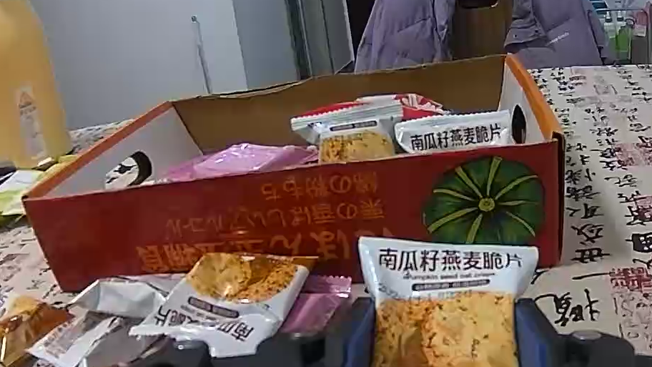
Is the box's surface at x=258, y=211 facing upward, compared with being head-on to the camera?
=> no
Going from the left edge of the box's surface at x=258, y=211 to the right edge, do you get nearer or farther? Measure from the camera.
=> nearer
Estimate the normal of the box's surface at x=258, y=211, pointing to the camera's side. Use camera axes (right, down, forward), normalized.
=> [-0.19, 0.46, -0.87]
